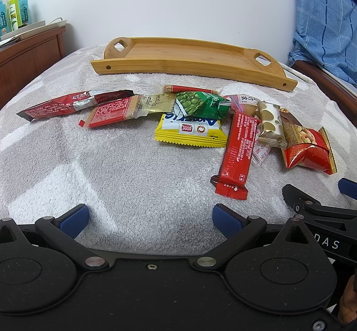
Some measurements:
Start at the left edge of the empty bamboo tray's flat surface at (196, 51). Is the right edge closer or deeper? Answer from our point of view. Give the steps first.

Normal (right, down, forward): [0.10, -0.69, -0.72]
Result: Deeper

